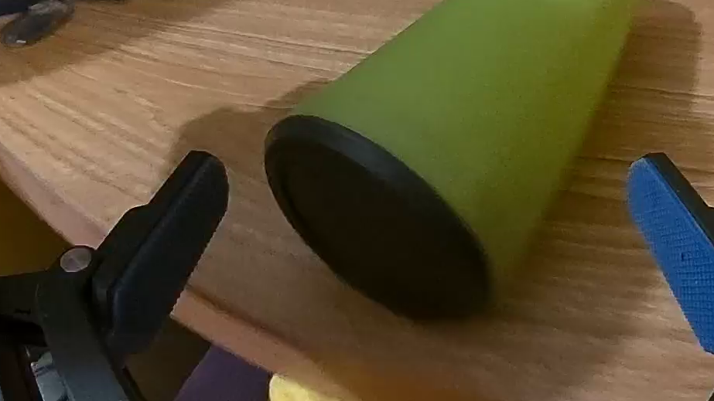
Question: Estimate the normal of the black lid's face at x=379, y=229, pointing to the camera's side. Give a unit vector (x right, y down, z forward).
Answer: [-0.55, 0.66, -0.51]

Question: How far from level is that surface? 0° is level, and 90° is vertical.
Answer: 86 deg

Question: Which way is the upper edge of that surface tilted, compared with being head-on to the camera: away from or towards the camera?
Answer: Towards

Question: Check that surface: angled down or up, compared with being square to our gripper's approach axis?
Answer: Down

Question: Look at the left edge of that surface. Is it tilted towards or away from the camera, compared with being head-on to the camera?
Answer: Away

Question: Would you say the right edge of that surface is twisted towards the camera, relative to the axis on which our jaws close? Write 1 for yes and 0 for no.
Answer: 1

